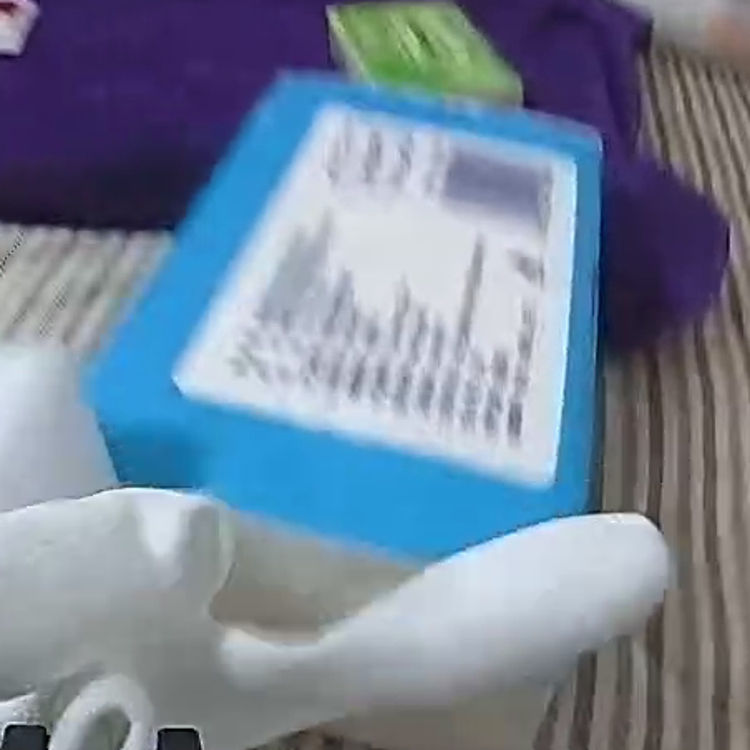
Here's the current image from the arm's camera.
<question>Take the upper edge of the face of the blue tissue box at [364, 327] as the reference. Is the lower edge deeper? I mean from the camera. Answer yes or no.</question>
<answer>no</answer>
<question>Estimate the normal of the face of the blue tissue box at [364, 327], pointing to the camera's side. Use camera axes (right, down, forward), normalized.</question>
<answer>[0.12, -0.76, -0.64]</answer>
